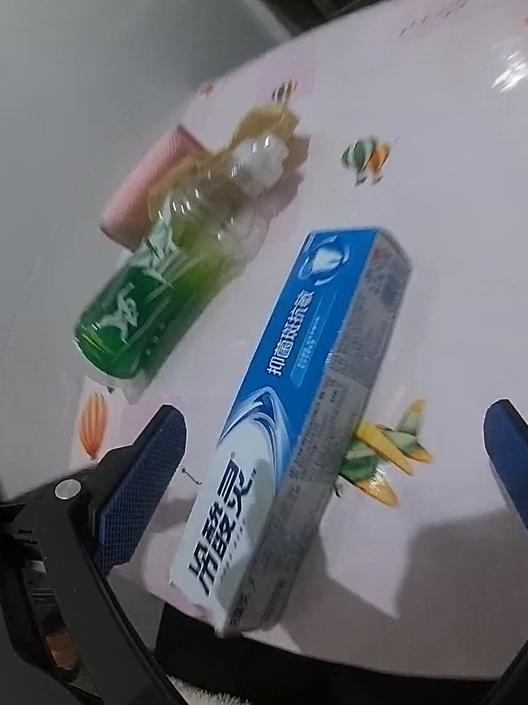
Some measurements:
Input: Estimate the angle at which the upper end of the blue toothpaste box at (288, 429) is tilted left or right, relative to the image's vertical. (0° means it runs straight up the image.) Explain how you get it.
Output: Ends: upper (369, 224); lower (208, 628)
Result: right by 22 degrees
